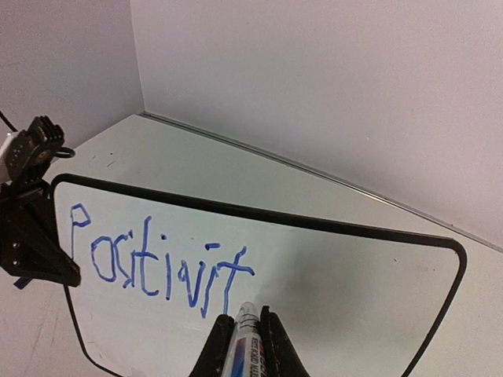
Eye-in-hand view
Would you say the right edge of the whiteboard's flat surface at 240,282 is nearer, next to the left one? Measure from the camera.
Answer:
yes
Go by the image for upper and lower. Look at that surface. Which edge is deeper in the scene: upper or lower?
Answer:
lower
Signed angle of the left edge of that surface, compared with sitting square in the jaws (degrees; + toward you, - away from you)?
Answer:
-10
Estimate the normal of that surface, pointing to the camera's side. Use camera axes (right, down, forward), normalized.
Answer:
[-0.15, 0.23, -0.96]
